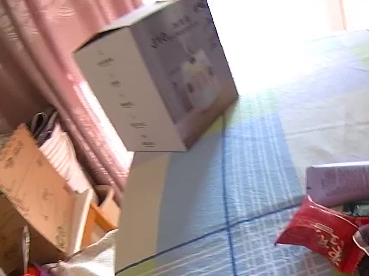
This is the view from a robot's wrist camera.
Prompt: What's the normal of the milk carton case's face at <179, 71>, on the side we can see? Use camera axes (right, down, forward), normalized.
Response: (0.70, 0.03, -0.71)

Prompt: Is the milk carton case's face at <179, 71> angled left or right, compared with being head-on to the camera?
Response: Right.

